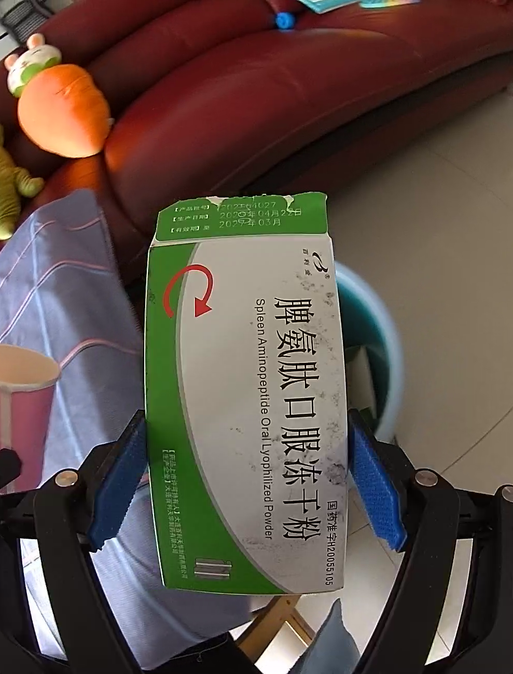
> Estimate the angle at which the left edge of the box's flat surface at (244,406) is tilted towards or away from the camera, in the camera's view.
5 deg away from the camera
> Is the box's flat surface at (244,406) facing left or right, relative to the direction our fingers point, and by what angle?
5 deg left
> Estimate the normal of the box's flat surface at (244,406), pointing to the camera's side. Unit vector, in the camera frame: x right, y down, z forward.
(-0.05, -0.20, -0.98)
